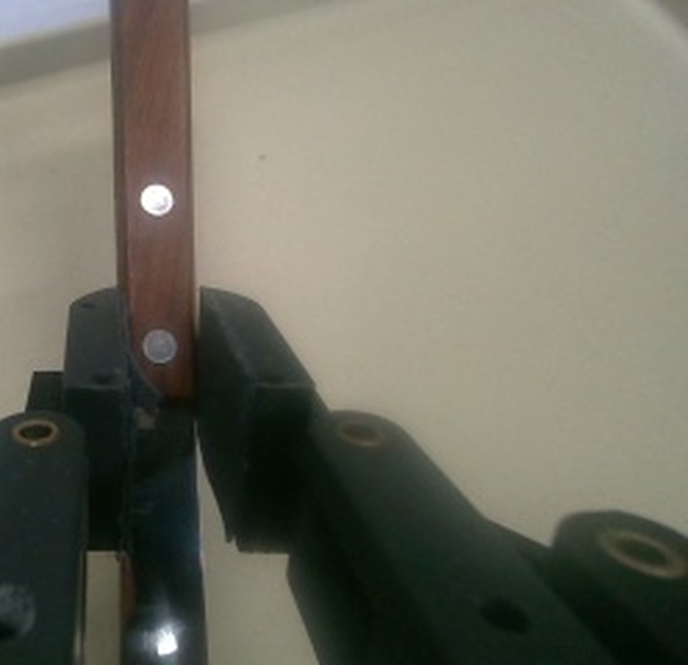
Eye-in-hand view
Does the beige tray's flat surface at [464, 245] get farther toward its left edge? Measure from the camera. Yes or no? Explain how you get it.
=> Normal (right, down, forward): (0.53, -0.38, -0.76)
Result: No.
